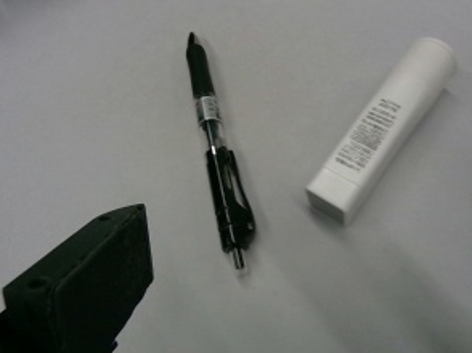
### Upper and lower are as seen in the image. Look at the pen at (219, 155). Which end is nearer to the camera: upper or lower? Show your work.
Ends: upper (189, 33); lower (246, 267)
Axis, lower to upper (right, down, forward): [-0.21, -0.83, 0.52]
Result: lower

